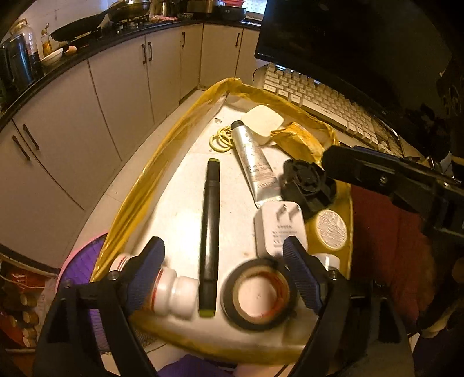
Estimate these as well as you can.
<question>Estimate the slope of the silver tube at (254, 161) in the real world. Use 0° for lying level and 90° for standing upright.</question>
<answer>11 degrees</answer>
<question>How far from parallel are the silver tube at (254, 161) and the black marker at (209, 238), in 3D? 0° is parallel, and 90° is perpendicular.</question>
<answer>24 degrees</answer>
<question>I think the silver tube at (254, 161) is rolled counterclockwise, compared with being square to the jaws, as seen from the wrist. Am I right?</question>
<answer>Yes</answer>
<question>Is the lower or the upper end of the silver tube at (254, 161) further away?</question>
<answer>Upper</answer>
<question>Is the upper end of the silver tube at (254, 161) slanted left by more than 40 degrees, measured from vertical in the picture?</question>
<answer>No</answer>
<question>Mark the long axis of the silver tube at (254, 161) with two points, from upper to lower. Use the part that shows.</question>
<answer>(234, 121) and (271, 203)</answer>
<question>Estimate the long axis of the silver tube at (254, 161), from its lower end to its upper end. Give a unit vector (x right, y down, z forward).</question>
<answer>(-0.34, -0.90, 0.27)</answer>
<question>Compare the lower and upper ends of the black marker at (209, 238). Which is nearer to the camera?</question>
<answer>Lower</answer>
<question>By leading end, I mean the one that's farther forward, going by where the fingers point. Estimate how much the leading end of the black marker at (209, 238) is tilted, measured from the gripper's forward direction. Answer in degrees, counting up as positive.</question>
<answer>45</answer>
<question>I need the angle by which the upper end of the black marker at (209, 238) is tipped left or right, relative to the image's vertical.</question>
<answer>2 degrees right</answer>
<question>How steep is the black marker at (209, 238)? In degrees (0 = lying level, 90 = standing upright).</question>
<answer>2 degrees</answer>
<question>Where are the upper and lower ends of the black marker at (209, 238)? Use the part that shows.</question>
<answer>(213, 158) and (207, 317)</answer>
